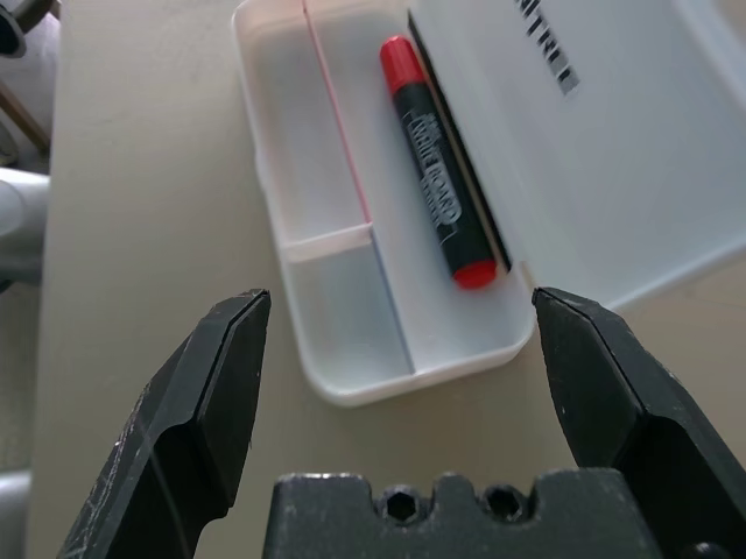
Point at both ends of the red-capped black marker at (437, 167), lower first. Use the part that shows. (481, 287) and (389, 38)
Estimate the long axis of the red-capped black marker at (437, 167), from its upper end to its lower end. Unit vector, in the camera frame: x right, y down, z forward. (0.24, 0.90, -0.36)
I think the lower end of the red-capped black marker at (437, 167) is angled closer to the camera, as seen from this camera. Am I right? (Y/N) Y
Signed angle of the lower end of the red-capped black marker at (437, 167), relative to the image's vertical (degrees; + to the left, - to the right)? -20
